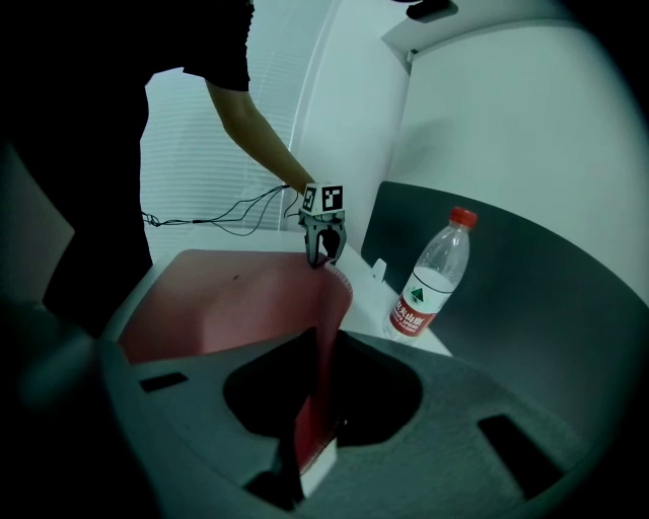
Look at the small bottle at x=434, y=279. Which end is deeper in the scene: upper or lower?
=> Lower.
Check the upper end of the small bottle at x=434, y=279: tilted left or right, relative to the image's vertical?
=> Right.
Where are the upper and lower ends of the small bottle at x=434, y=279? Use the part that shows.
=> x=466, y=209 and x=393, y=341
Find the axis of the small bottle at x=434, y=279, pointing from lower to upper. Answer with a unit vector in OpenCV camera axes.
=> [0.27, -0.88, -0.38]
